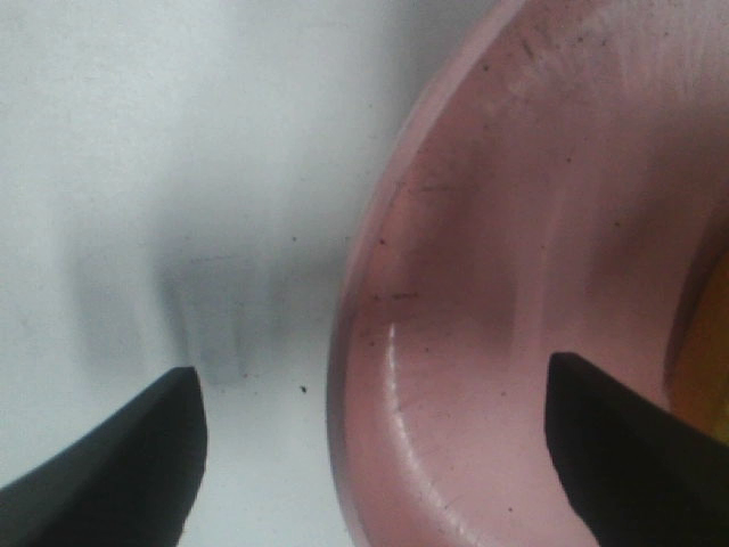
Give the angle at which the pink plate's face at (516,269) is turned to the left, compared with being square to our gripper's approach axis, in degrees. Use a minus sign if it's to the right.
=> -8
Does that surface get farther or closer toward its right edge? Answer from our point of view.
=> Farther.
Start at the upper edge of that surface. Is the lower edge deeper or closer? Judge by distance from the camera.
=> Deeper.
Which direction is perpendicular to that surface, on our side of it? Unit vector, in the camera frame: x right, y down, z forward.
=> [0.17, 0.37, -0.91]
